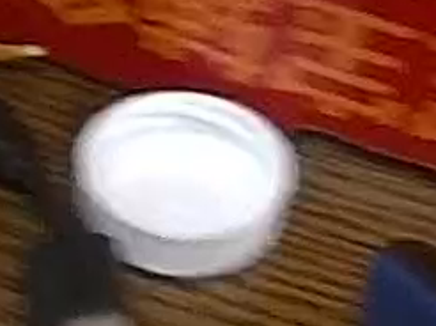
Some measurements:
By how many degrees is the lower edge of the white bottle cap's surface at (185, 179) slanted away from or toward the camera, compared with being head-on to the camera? 39 degrees toward the camera.
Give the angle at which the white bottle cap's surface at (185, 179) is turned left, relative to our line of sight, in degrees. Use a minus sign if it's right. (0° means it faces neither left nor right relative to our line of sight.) -5
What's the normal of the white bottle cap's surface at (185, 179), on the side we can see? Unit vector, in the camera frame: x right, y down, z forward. [0.09, -0.64, -0.76]
